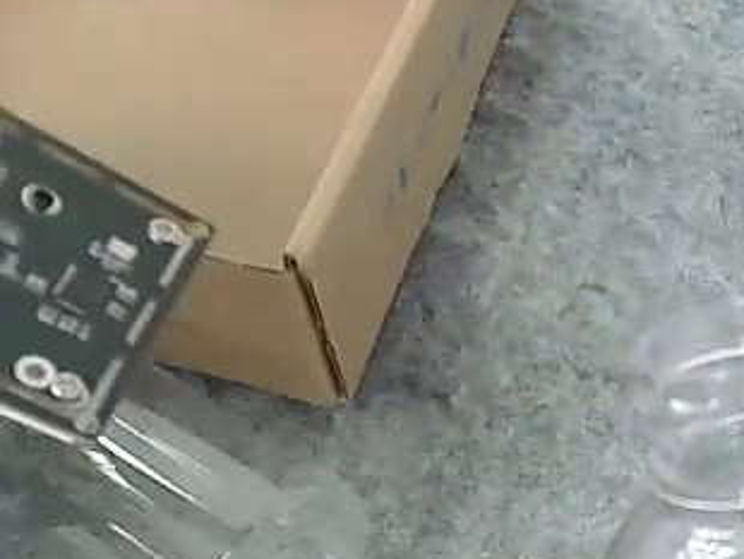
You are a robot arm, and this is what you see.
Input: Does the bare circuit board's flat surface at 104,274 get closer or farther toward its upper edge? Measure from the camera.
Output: Farther
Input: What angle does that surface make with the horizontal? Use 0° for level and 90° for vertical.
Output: 30 degrees
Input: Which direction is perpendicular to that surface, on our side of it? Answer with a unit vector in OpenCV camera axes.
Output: (0.22, -0.25, -0.94)
